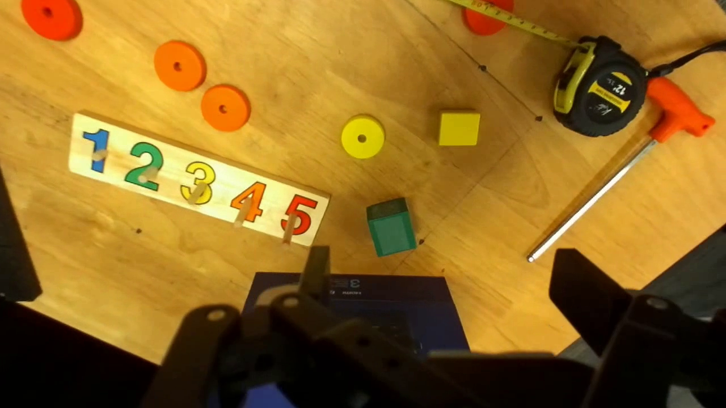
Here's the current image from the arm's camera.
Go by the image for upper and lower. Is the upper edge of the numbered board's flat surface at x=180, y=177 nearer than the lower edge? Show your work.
Normal (right, down, forward): (-0.01, 0.44, -0.90)
Result: yes
